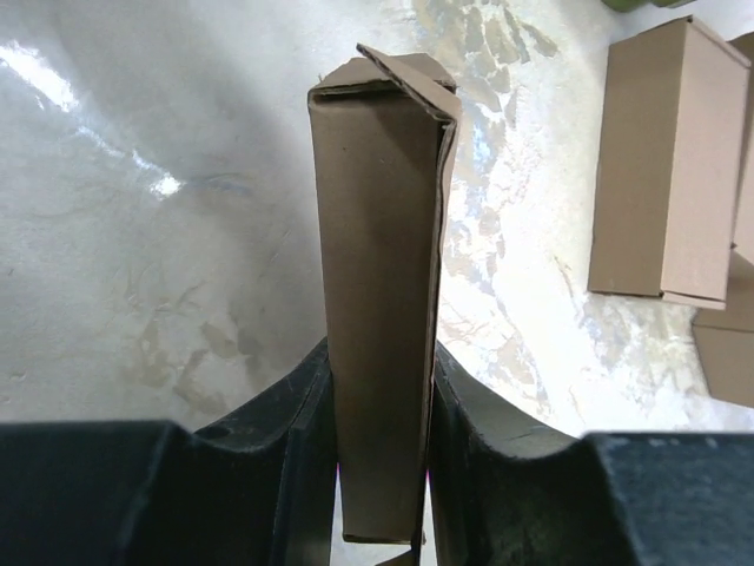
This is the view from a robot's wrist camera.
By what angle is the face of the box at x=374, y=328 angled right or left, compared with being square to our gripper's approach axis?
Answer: 7° left.
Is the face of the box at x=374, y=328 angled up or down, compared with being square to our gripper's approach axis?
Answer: Up.
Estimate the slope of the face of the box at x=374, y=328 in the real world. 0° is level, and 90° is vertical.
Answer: 44°.
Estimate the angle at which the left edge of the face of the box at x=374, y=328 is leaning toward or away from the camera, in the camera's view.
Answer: 9° away from the camera.
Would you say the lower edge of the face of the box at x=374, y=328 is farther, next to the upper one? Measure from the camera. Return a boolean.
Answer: True
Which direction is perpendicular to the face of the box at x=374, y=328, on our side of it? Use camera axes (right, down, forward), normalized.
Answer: [-0.13, 0.42, -0.90]
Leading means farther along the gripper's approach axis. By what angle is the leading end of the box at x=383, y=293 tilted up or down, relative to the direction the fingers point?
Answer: 66° up.
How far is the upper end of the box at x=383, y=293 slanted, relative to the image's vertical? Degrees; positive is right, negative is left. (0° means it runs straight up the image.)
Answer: 0
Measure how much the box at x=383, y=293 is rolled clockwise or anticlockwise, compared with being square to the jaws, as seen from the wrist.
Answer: 0°.
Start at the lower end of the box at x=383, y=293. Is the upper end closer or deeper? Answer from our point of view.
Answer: Closer.
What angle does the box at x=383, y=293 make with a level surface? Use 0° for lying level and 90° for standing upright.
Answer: 19°.
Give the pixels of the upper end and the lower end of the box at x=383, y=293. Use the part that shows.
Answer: x=383, y=46 and x=382, y=541
